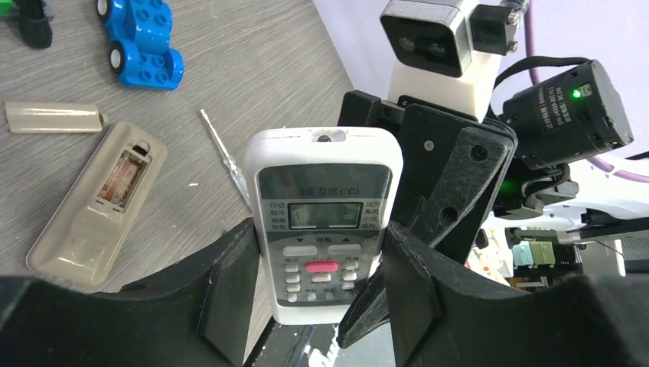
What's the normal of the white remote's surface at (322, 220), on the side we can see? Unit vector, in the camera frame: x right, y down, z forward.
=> [0.07, 0.66, -0.75]
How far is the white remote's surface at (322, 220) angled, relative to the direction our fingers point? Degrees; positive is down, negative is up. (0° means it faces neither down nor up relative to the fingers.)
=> -8
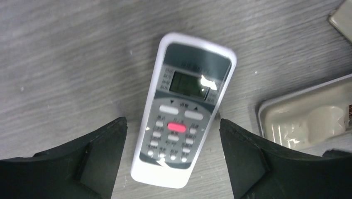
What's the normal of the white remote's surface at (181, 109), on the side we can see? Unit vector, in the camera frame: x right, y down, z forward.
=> [0.01, 0.40, -0.92]
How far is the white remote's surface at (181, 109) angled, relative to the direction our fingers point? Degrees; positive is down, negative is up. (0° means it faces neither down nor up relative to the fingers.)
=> -26
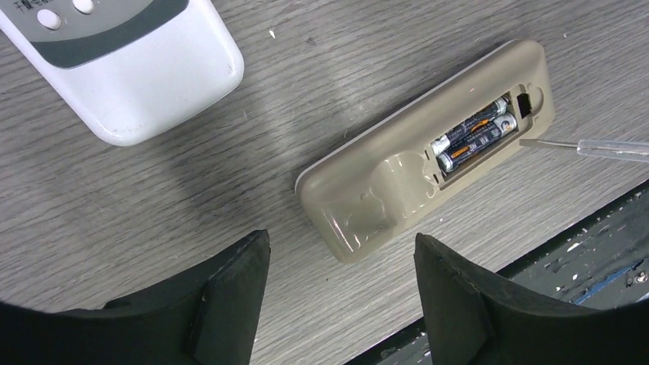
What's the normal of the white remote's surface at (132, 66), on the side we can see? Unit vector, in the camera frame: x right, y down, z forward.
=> [0.33, 0.30, -0.90]
